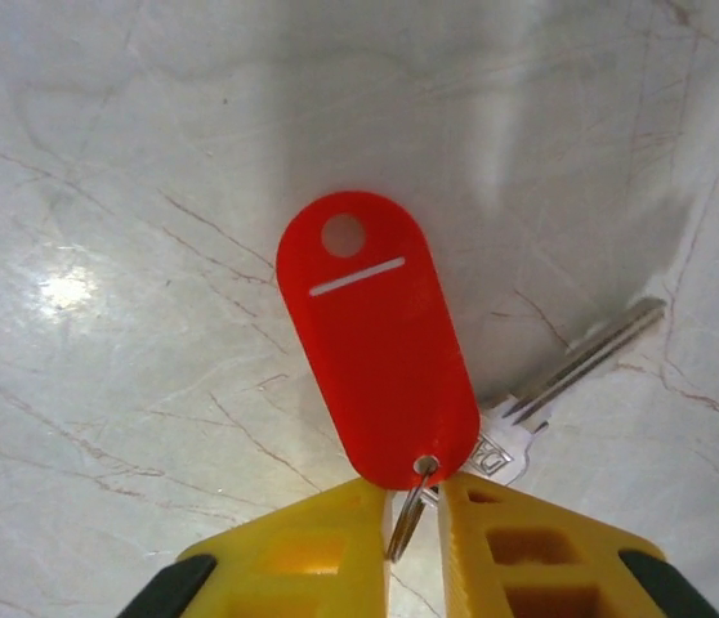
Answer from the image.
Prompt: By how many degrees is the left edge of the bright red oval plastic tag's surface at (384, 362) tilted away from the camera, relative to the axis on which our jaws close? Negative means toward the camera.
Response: -5

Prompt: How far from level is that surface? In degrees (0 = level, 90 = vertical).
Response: 9°.

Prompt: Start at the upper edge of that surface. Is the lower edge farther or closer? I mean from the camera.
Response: Farther.

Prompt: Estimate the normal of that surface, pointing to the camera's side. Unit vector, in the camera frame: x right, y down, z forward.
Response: (-0.01, 0.24, -0.97)

